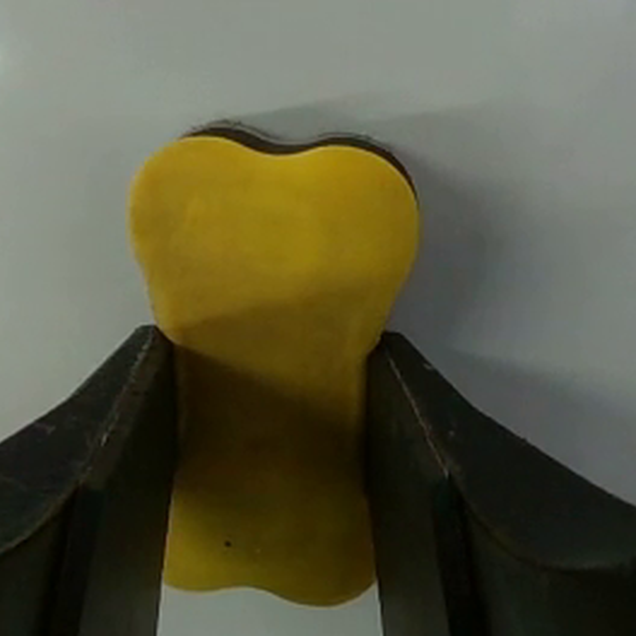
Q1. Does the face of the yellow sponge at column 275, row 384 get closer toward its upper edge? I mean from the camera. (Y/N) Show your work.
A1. Normal (right, down, forward): (-0.05, 0.39, -0.92)
Result: Y

